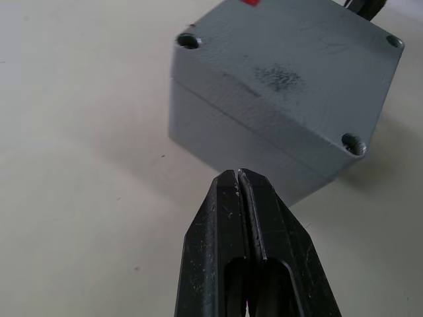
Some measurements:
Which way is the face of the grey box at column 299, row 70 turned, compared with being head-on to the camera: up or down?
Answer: Up.
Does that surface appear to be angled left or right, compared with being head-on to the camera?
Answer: Right.
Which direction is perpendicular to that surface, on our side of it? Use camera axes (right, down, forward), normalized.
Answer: (0.19, -0.45, -0.87)
